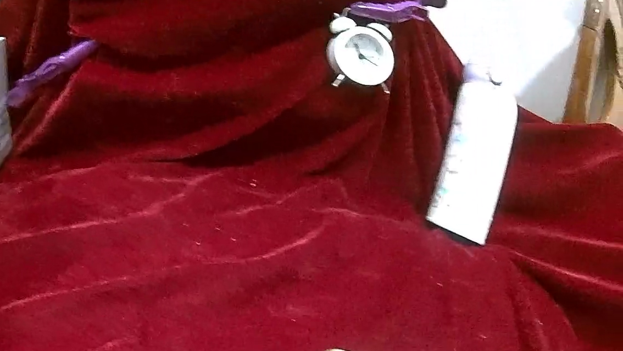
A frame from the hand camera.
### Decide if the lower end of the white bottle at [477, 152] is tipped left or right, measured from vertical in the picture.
Left.

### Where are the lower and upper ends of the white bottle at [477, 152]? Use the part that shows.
[455, 233] and [492, 70]

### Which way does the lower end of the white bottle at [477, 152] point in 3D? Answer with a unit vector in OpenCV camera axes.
x=-0.27, y=0.96, z=0.00

